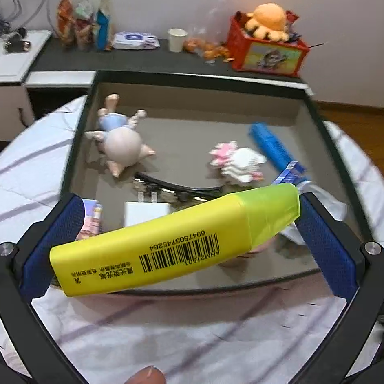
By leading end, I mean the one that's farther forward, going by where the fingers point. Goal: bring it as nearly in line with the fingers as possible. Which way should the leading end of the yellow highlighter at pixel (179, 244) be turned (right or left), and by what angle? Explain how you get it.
Ends: right (299, 195); left (53, 273)
Axis, left to right (right, down, forward): x=0.93, y=-0.29, z=0.21
Fingers: x=-0.03, y=-0.52, z=0.85
Result: Turn it 72° left.
